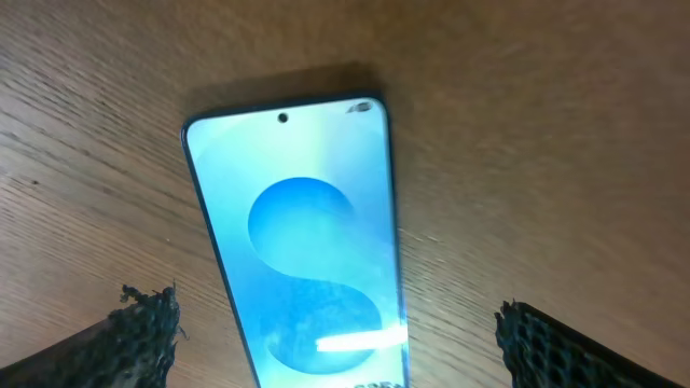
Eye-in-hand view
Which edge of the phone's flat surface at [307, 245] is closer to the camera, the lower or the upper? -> Upper
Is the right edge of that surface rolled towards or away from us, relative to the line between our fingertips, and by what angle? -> Away by 2 degrees
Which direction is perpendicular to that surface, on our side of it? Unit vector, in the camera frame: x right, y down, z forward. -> x=0.03, y=0.37, z=-0.93
